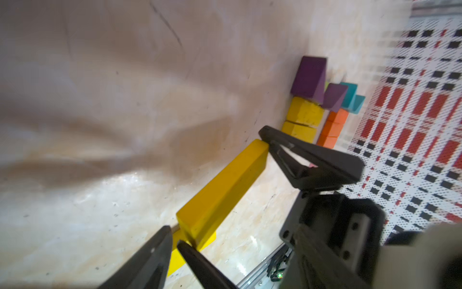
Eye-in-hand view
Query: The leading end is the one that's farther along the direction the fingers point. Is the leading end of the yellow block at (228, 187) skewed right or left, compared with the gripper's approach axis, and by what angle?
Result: 39 deg right.
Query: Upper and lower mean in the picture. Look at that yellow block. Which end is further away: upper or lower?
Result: The upper end.
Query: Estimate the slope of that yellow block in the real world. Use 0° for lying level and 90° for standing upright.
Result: 10 deg.
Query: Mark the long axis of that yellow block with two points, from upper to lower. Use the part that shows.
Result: (267, 143) and (185, 237)
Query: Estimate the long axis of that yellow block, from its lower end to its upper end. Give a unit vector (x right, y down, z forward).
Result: [0.63, -0.53, 0.57]
